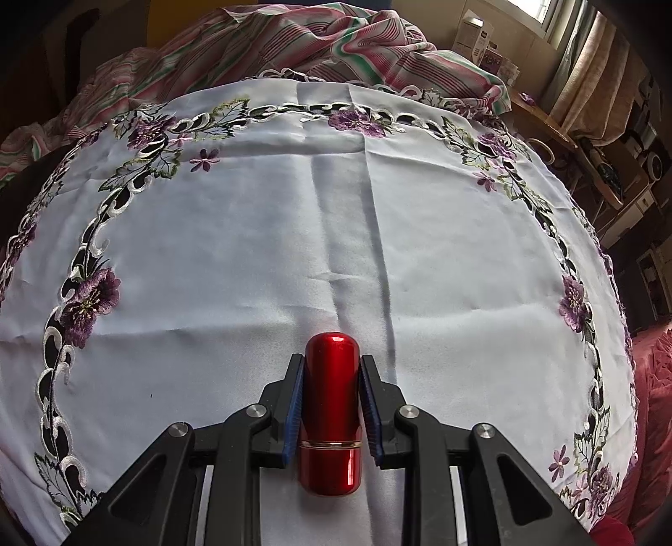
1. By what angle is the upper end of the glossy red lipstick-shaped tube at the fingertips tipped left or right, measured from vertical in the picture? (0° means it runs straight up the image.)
0°
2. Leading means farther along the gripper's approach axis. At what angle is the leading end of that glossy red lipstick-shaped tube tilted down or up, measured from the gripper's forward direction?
Up by 51°
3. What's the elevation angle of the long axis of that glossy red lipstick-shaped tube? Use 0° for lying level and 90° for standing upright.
0°
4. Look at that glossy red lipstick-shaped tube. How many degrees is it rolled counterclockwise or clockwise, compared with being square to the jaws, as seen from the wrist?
Counterclockwise by 1°
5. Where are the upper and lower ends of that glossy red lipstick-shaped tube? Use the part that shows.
<329, 332> and <330, 495>
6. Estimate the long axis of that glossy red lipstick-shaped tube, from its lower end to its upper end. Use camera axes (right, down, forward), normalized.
x=-0.02, y=-0.88, z=0.48
